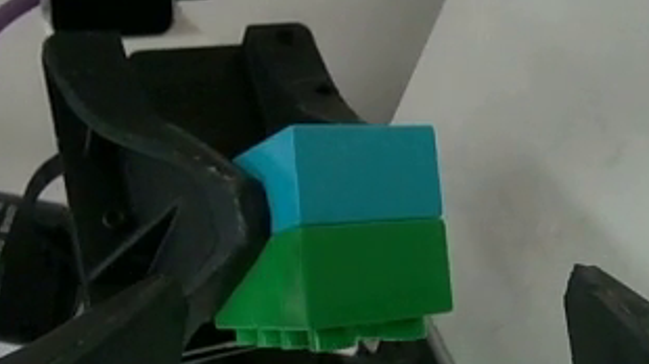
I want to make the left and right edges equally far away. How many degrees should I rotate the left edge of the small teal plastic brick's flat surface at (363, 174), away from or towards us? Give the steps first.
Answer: Normal (right, down, forward): (0.25, 0.01, -0.97)
Result: Turn it away from us by 17°
